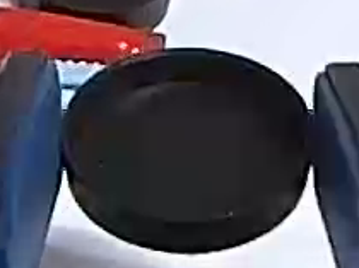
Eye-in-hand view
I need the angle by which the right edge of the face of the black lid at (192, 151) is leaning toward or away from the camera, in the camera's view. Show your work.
Normal (right, down, forward): [-0.01, -0.40, -0.91]
Result: 0°
